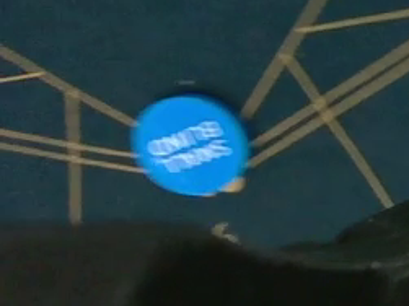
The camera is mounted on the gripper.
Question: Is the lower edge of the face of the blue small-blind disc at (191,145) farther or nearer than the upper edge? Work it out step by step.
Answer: Normal (right, down, forward): [-0.50, 0.36, -0.78]
Result: Farther.

